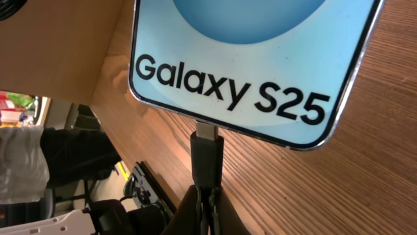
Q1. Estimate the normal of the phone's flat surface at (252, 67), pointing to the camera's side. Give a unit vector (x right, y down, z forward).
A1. x=-0.34, y=0.17, z=-0.93

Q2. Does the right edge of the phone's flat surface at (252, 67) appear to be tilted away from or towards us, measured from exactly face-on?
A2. towards us

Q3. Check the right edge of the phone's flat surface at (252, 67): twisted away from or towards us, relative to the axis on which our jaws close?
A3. towards us

